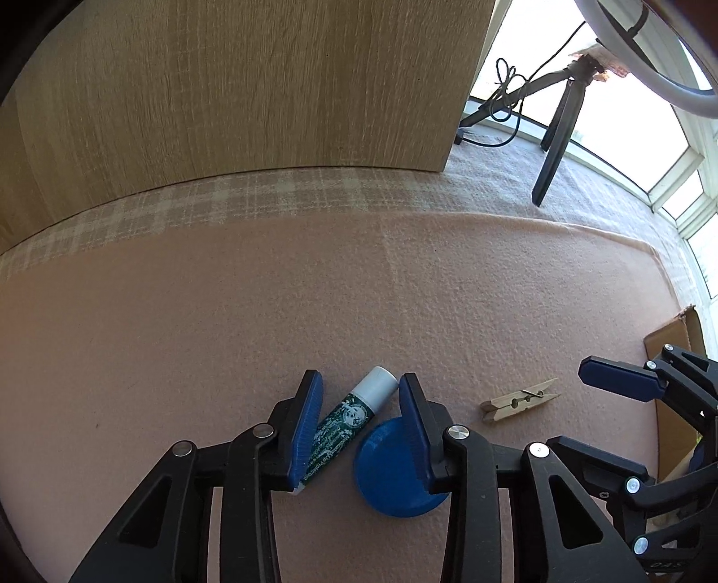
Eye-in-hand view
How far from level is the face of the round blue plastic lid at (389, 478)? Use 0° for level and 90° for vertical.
7°

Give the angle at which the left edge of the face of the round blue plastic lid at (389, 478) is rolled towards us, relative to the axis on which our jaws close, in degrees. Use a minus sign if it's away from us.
2

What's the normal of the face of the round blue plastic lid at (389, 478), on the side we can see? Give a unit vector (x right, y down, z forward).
x=0.04, y=-0.45, z=-0.89

